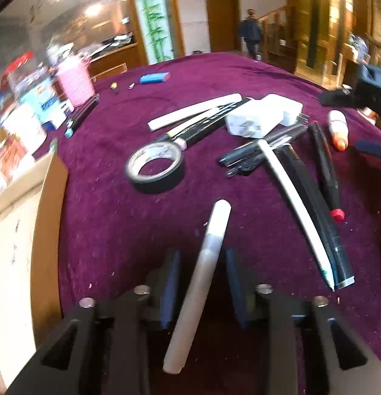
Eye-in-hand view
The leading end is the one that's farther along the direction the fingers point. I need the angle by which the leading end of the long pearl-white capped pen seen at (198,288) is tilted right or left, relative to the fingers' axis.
19 deg right.
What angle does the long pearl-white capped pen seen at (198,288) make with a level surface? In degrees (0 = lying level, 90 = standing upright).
5 deg.
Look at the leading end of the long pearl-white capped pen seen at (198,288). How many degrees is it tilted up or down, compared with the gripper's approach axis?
36 deg up.
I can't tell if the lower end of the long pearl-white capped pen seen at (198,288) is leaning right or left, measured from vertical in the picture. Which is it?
Left.
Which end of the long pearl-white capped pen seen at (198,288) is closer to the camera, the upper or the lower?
The lower end.
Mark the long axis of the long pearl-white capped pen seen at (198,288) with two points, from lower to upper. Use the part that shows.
(170,374) and (223,199)
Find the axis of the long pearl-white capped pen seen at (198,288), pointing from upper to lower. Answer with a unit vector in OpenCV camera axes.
(-0.30, 0.73, -0.61)
